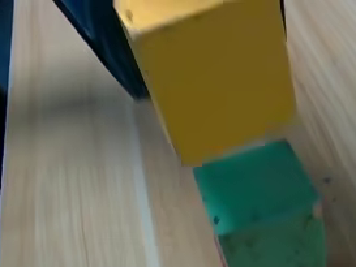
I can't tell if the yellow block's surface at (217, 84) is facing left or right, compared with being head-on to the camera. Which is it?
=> right
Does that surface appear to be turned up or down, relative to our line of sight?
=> down
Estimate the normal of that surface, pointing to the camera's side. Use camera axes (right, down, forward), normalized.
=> x=0.18, y=0.48, z=-0.86
